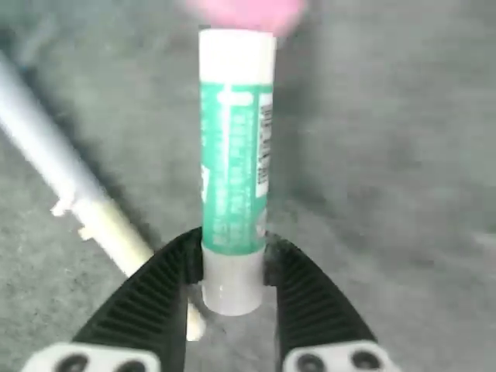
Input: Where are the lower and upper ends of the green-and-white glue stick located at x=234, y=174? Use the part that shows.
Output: x=233, y=315 and x=234, y=29
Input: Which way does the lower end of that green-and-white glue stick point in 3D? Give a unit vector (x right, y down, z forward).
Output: x=-0.02, y=0.94, z=0.33
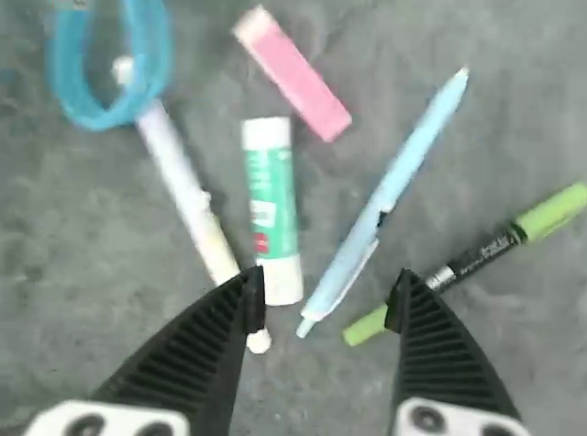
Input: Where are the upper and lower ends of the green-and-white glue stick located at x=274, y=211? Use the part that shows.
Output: x=263, y=116 and x=284, y=305
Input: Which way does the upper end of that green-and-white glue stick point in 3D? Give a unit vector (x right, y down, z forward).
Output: x=-0.10, y=-0.99, z=-0.10
